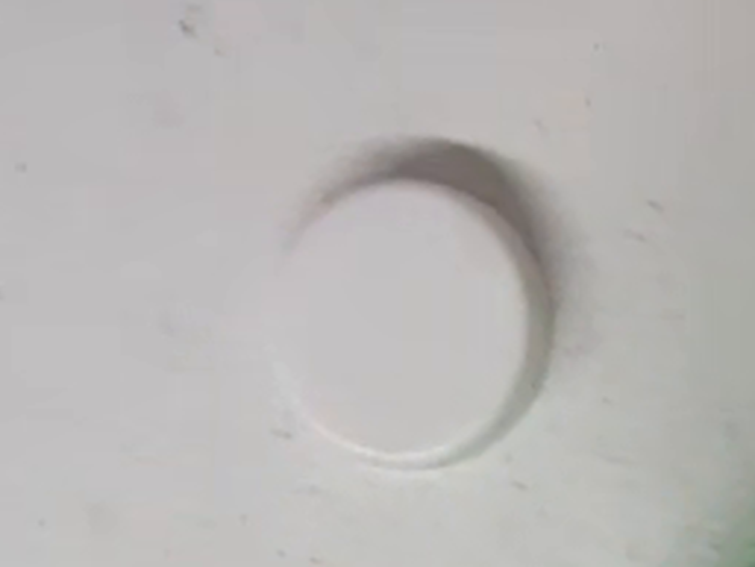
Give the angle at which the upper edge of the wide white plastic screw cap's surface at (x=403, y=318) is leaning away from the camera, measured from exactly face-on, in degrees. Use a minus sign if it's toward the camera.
3
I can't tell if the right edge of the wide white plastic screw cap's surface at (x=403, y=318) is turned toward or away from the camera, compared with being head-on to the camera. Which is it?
toward the camera
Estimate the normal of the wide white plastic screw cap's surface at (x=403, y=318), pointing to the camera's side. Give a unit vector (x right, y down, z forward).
[-0.23, -0.06, -0.97]
